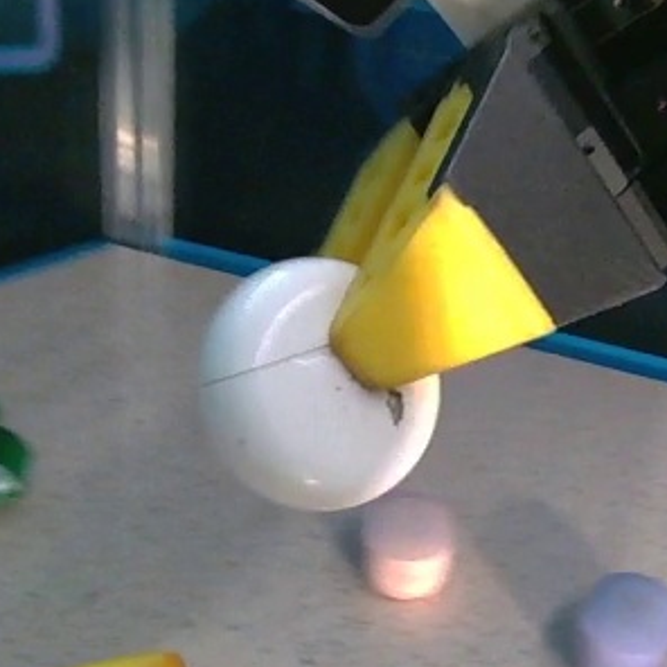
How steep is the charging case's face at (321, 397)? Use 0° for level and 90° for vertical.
58 degrees.

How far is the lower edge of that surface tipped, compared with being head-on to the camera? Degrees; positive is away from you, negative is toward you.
-7

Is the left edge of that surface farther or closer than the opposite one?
Closer.

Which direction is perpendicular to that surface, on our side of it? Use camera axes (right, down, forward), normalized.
[0.43, -0.18, -0.88]

